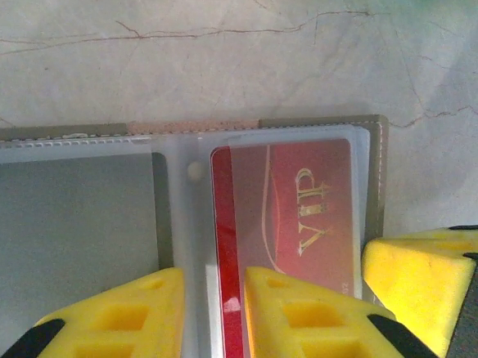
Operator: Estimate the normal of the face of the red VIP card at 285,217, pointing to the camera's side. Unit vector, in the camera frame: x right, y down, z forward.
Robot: [0.48, 0.09, -0.88]
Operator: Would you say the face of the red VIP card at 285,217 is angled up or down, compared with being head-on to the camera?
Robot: Down
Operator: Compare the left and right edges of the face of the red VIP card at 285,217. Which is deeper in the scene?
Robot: The right edge
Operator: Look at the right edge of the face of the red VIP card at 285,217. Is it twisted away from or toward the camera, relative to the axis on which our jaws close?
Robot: Away from the camera
